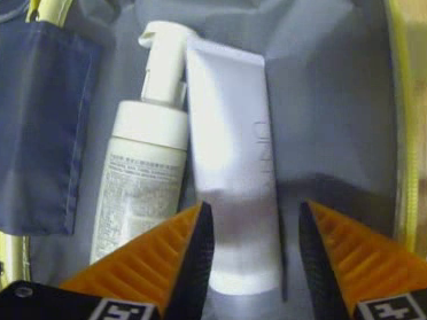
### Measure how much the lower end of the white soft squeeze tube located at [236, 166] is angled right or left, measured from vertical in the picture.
right by 6°

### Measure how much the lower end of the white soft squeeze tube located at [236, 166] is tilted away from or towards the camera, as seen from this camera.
towards by 1°

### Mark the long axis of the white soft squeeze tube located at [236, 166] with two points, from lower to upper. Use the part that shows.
[251, 294] and [224, 35]

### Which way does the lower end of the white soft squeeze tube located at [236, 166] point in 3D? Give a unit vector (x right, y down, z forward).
[0.08, 1.00, -0.04]

